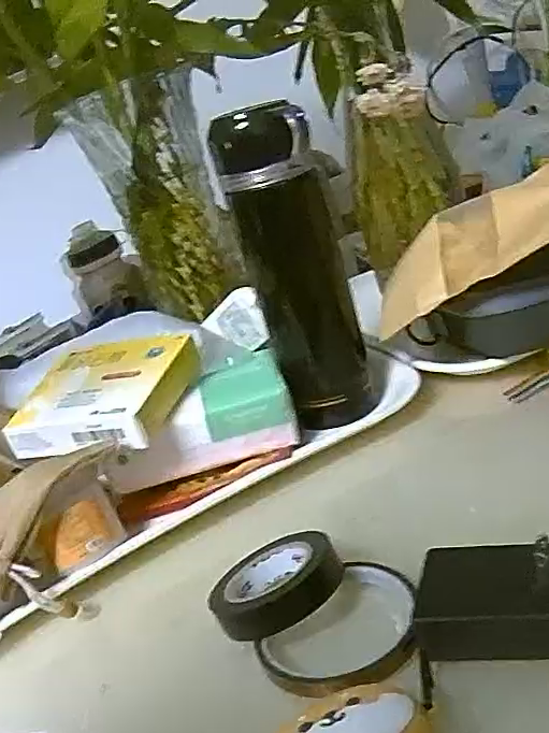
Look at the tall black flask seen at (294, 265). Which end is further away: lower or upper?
Lower.
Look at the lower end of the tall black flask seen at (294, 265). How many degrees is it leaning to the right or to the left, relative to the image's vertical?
15° right.
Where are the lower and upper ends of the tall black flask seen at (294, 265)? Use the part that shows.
(336, 426) and (251, 106)
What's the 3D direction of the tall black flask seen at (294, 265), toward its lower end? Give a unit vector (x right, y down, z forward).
x=0.26, y=0.90, z=0.35
